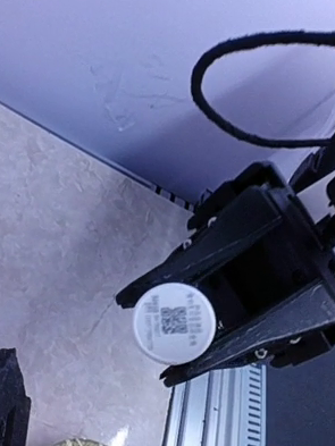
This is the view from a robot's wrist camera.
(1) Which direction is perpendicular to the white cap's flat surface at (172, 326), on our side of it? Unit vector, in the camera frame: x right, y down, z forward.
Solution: x=-0.08, y=-0.20, z=-0.98
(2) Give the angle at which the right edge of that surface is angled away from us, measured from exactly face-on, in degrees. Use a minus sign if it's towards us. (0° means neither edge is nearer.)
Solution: -4
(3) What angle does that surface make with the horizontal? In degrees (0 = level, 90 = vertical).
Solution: 47°
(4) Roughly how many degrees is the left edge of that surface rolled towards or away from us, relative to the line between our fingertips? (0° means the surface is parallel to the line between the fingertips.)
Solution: 1° away from us
